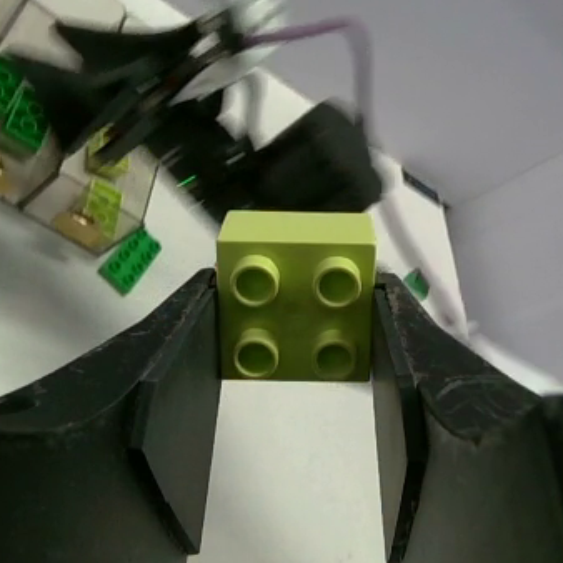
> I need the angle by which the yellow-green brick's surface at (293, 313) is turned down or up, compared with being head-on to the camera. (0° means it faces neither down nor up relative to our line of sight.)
Down by 26°.
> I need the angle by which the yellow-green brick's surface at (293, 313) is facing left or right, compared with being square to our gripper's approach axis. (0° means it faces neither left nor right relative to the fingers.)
Right by 1°.
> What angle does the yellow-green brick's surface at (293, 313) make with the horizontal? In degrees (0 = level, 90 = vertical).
67°.
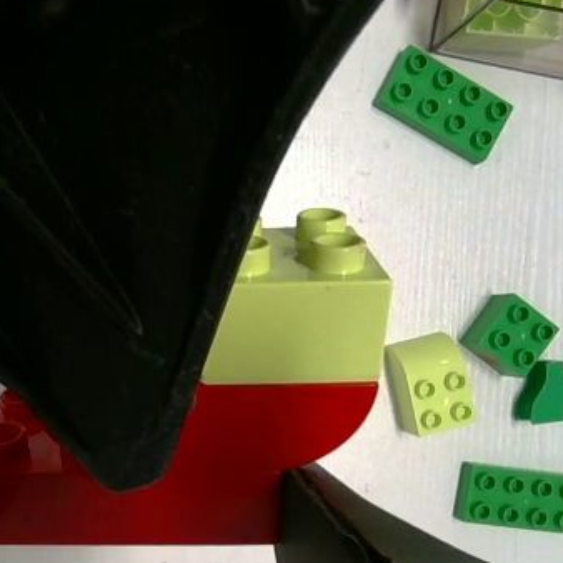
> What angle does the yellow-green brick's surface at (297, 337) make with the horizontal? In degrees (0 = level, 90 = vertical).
25°.
